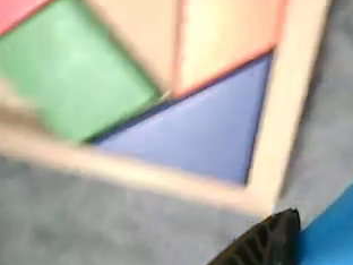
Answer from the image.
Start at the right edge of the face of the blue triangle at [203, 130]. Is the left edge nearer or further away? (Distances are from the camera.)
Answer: further away
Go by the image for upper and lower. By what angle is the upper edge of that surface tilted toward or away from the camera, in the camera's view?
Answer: toward by 33 degrees
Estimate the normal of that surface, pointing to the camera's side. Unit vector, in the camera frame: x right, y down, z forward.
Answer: (-0.29, 0.53, -0.80)
